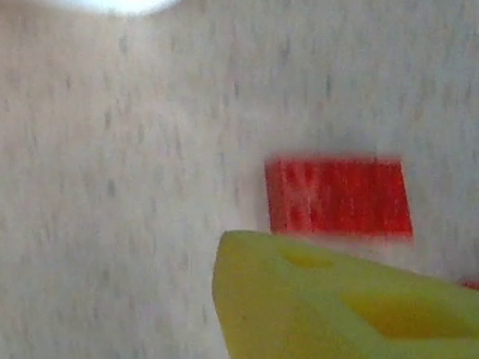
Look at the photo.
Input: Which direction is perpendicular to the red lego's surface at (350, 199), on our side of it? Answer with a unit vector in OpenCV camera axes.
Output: (0.26, -0.11, -0.96)
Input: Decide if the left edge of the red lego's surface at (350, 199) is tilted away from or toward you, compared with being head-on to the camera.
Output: toward
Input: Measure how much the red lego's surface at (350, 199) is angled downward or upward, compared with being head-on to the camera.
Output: up by 6 degrees
